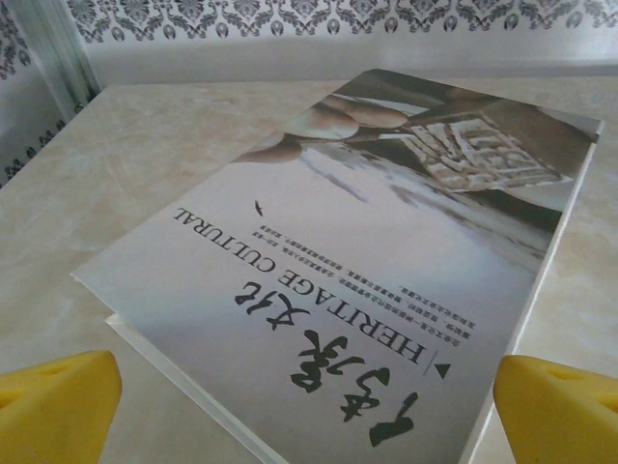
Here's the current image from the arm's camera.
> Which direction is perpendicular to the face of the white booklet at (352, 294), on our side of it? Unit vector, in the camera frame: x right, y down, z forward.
x=-0.03, y=-0.71, z=-0.70
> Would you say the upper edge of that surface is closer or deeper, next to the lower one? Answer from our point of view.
Deeper
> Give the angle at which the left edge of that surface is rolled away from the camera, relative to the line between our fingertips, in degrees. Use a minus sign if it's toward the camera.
3
